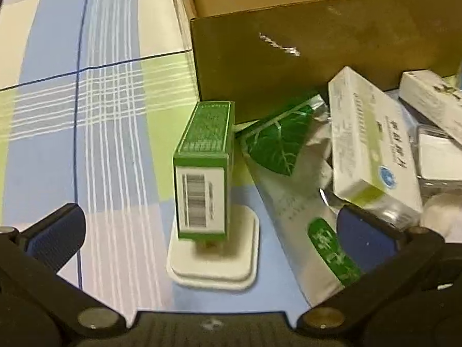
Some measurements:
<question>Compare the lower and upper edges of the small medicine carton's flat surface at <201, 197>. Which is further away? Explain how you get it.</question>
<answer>Normal (right, down, forward): x=0.02, y=0.43, z=-0.90
Result: lower</answer>
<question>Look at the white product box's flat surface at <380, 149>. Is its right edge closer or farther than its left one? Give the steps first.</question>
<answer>Normal (right, down, forward): x=0.50, y=-0.45, z=-0.74
Result: farther</answer>
